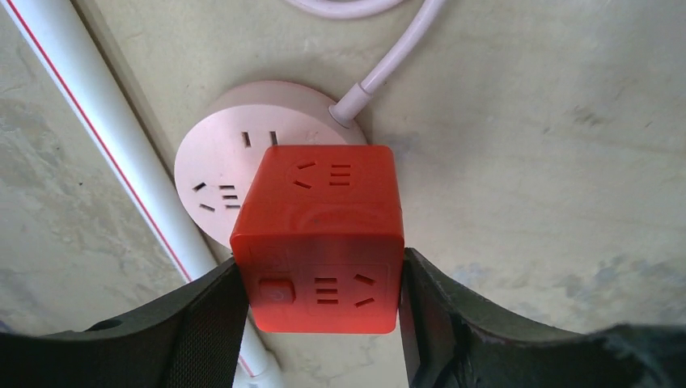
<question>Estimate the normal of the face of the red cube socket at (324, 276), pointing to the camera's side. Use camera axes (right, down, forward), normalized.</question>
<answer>[-0.02, 0.52, -0.85]</answer>
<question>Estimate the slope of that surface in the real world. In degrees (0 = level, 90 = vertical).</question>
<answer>11°</answer>
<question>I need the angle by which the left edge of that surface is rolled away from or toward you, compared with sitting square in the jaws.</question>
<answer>away by 1°</answer>
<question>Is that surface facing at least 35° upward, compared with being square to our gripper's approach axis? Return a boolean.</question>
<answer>false</answer>
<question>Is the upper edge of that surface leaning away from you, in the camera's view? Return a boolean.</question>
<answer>false</answer>
